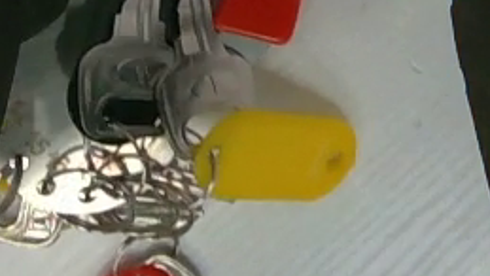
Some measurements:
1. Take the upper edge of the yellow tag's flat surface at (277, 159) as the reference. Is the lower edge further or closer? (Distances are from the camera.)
Further
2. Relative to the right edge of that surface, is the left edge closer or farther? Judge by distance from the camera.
Closer
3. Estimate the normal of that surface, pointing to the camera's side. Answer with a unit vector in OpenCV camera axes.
x=0.41, y=0.56, z=-0.72
